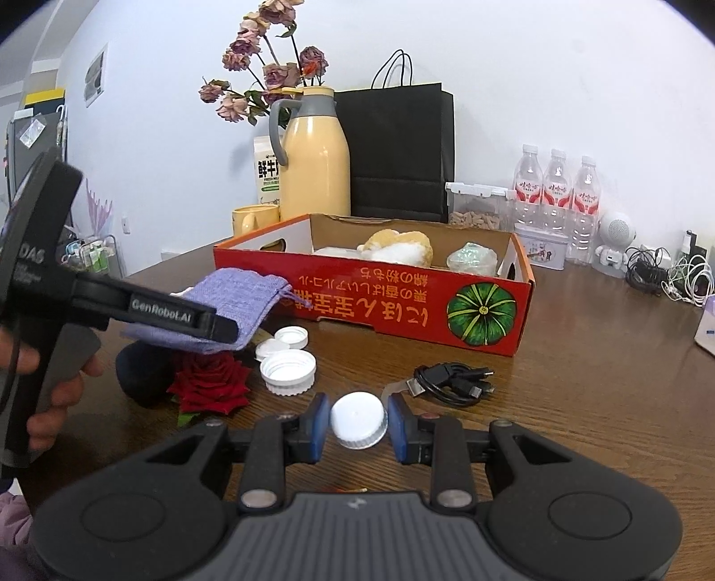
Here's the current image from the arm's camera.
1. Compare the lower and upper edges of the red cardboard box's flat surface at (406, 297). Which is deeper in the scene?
the lower edge
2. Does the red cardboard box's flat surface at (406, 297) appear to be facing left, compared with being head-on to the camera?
yes
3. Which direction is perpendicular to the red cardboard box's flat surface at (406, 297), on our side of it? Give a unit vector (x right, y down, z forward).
(-0.36, 0.39, -0.85)
